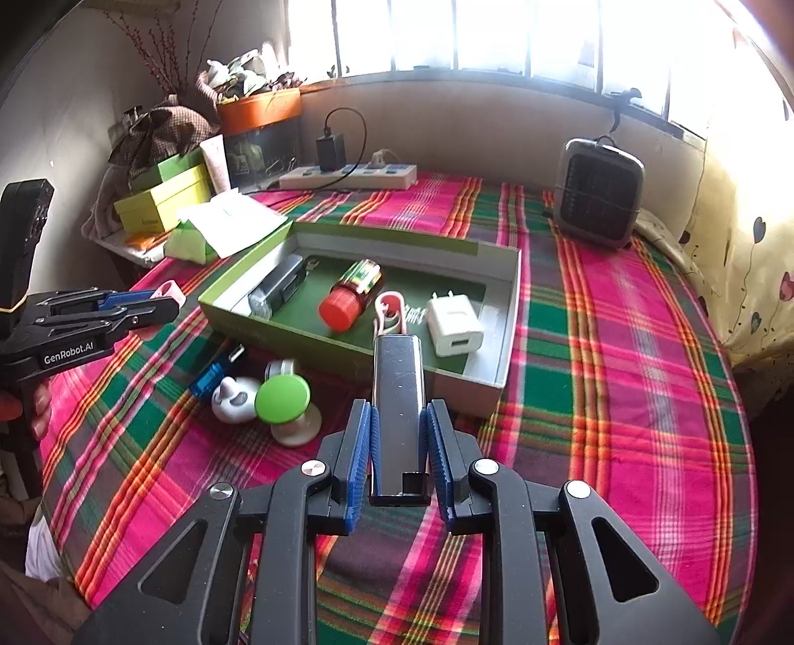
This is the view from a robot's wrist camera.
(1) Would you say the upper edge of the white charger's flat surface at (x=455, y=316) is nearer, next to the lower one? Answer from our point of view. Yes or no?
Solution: no
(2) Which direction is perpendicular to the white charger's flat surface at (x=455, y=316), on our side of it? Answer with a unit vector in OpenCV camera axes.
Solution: (-0.02, -0.74, -0.67)
